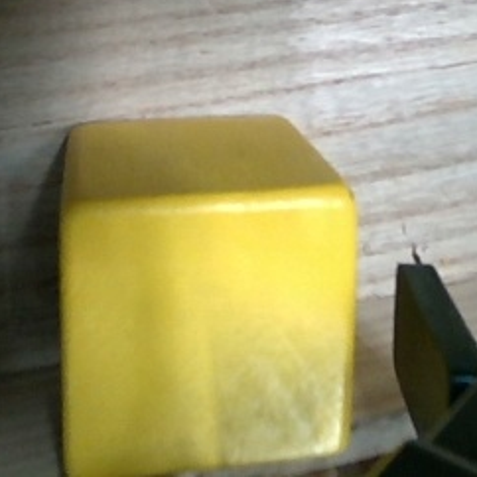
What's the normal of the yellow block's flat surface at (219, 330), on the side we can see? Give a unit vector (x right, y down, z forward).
x=0.17, y=0.36, z=-0.92
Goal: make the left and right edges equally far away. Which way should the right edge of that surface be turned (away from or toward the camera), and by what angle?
turn it 10° toward the camera
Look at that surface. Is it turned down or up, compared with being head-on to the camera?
down
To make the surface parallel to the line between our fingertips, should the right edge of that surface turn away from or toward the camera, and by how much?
turn it 9° toward the camera
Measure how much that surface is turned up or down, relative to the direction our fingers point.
2° up
